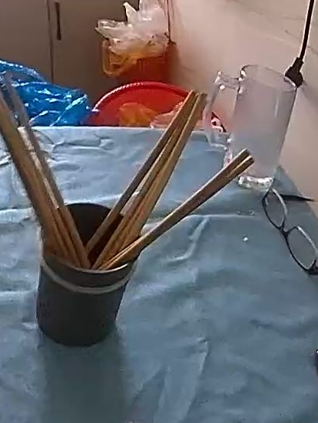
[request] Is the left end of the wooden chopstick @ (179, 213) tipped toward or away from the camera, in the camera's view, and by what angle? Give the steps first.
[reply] Ends: left (106, 270); right (250, 154)
Axis, right to left (right, down, forward): x=-0.72, y=0.57, z=0.41
Result: away from the camera by 23°
